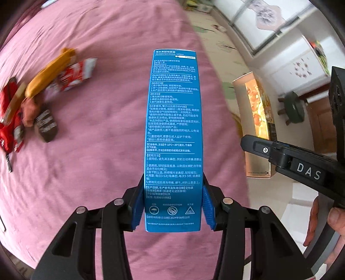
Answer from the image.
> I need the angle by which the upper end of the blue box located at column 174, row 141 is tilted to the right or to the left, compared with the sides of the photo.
1 degree right
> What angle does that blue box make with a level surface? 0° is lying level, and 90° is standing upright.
1 degree
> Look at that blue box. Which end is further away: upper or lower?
upper
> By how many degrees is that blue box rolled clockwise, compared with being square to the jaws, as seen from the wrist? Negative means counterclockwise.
1
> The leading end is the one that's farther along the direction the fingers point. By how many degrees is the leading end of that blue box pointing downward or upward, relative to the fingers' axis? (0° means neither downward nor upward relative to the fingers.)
66 degrees up
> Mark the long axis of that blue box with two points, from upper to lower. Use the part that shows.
column 176, row 48 and column 172, row 233
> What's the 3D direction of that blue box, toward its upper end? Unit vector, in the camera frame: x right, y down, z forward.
[0.02, -0.98, 0.17]
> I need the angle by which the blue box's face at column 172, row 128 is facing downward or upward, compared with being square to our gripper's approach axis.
23 degrees up
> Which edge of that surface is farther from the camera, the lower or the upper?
upper
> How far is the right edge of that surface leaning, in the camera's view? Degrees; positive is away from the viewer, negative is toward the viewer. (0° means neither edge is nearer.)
4
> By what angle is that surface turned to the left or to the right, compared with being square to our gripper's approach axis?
4 degrees right
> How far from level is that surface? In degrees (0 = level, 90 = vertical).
9 degrees
